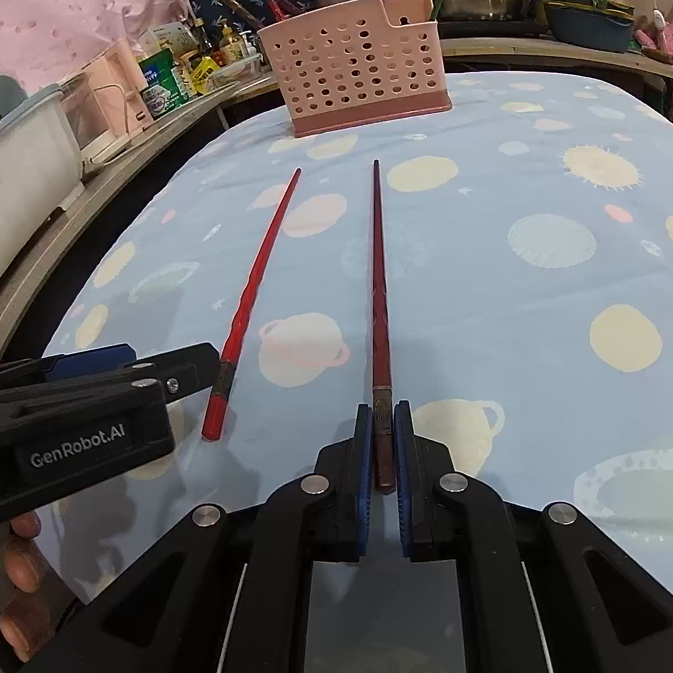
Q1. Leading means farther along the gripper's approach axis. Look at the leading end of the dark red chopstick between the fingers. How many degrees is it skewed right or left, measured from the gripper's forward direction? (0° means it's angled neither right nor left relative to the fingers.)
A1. 2 degrees left

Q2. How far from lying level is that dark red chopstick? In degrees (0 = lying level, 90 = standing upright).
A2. 1 degree

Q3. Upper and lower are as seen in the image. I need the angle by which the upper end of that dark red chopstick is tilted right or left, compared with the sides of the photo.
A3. 2 degrees left

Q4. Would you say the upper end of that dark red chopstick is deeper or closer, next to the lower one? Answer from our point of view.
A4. Deeper

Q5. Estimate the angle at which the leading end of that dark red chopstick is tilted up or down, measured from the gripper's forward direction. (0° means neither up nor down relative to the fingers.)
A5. 36 degrees up

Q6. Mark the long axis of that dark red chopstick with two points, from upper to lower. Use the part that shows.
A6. (376, 160) and (385, 493)

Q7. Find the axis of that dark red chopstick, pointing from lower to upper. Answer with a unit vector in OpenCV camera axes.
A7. [0.06, -0.79, 0.62]

